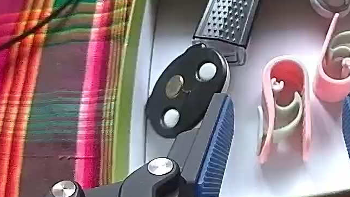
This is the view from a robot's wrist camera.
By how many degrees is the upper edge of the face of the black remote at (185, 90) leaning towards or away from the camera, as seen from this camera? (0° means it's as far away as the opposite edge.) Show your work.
Normal (right, down, forward): [-0.55, -0.20, -0.81]
Result: away by 15 degrees
